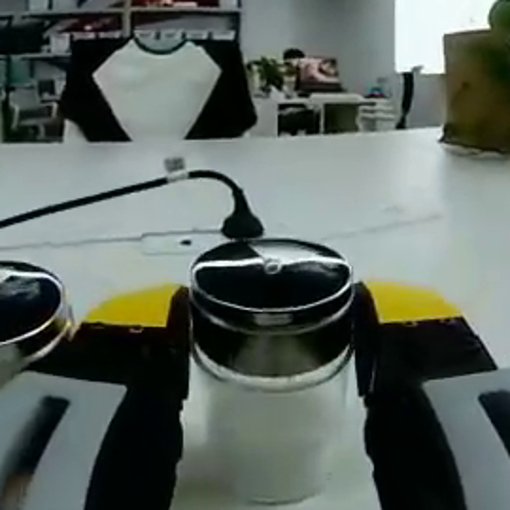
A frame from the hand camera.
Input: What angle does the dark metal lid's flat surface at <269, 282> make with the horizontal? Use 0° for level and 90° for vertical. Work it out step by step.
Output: Normal (right, down, forward): (-0.04, -0.83, -0.55)
Up: (-0.01, -0.91, -0.42)
Result: 9 degrees
